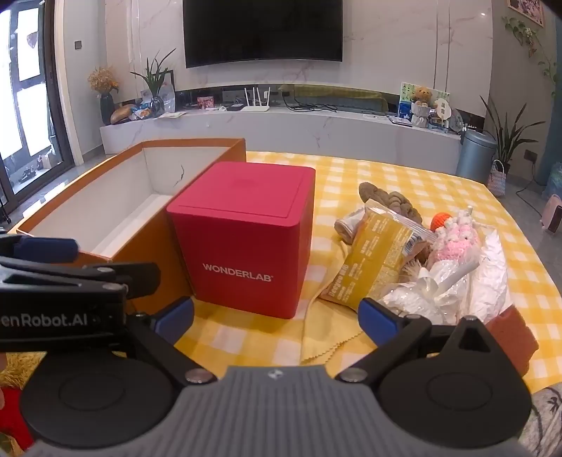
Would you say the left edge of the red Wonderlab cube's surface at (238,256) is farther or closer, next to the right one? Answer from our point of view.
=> Farther.
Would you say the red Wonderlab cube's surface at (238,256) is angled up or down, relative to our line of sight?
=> Down.
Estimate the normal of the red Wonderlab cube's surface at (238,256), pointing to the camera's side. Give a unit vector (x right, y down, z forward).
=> (-0.21, 0.59, -0.78)
